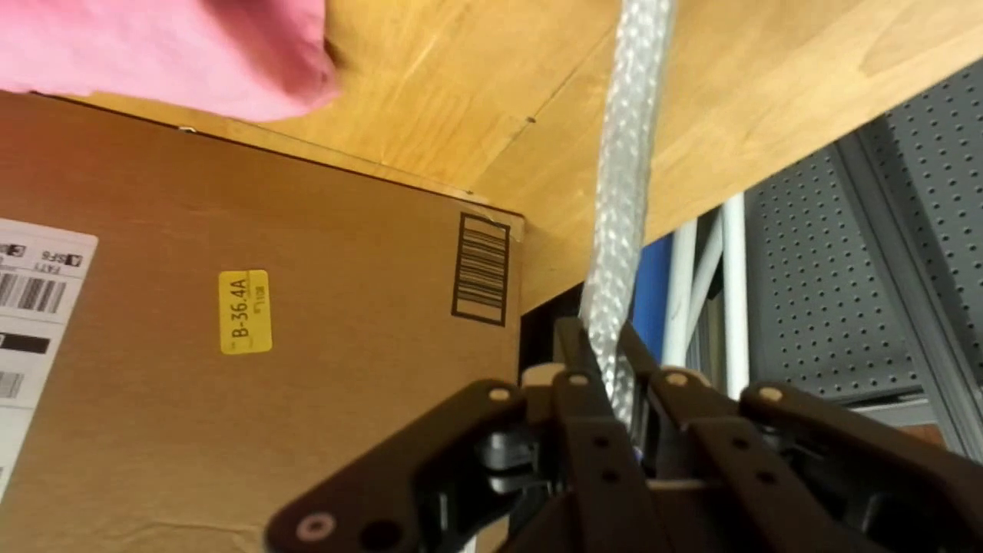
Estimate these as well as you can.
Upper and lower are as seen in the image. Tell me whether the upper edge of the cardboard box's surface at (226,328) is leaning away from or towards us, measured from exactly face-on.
Away from us
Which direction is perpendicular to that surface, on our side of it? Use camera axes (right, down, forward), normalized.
(0.38, -0.36, -0.85)
